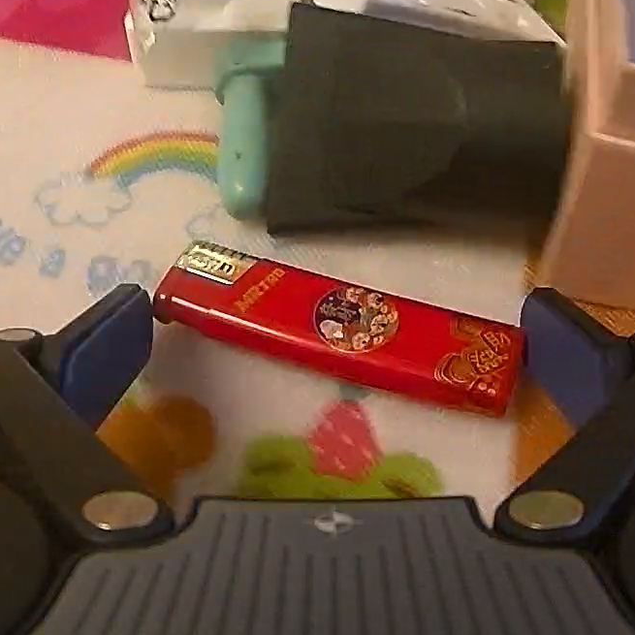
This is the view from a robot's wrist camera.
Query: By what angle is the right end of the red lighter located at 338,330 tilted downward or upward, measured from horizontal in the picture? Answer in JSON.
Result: {"direction": "down", "degrees": 18}
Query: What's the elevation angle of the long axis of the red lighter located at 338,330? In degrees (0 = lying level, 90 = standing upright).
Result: 1 degree.
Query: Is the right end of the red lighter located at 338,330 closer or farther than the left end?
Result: Closer.
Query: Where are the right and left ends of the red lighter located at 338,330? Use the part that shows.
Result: 516,382 and 162,269
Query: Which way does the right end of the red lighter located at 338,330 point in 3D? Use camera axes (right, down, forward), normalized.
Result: x=0.93, y=0.30, z=-0.23
